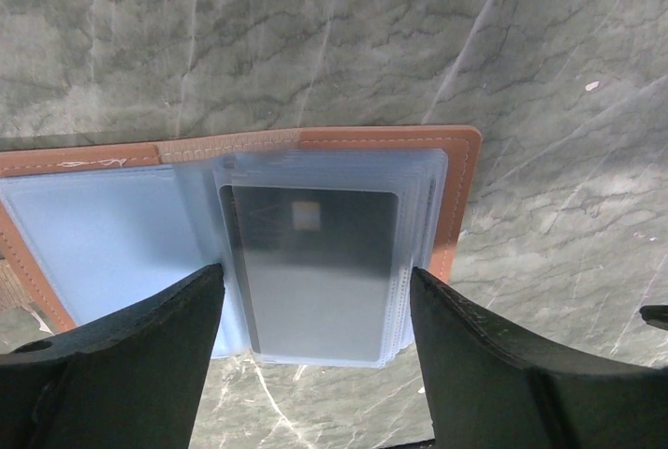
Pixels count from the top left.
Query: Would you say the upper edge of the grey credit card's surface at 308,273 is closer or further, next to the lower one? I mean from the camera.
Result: Closer
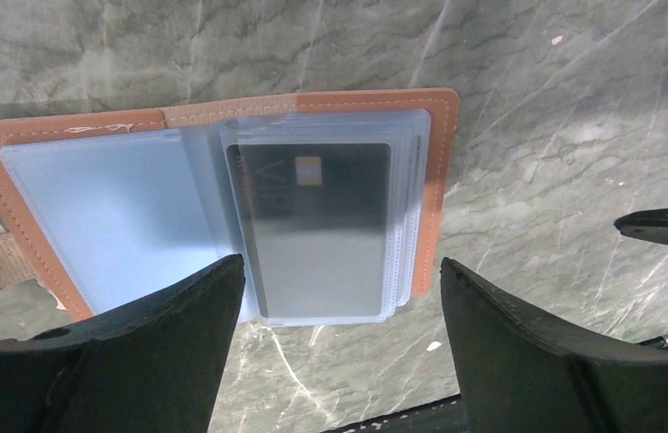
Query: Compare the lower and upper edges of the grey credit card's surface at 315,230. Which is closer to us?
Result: Upper
